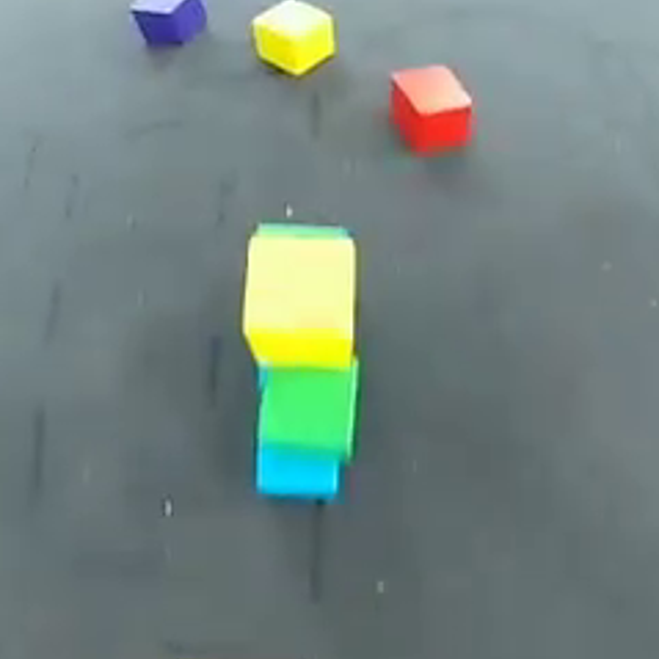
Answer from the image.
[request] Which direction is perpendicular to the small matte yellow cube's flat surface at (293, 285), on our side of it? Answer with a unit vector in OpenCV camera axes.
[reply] [0.00, -0.42, -0.91]
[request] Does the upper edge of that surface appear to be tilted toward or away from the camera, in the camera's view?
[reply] away
